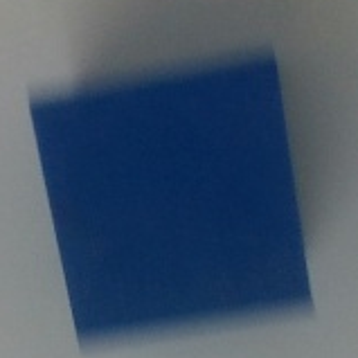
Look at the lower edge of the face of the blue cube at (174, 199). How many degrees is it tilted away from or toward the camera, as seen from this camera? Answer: 6 deg away
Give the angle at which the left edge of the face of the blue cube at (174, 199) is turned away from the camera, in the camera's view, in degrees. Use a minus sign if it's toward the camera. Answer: 3
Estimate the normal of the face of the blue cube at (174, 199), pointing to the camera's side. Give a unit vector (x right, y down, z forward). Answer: x=-0.06, y=0.08, z=-0.99
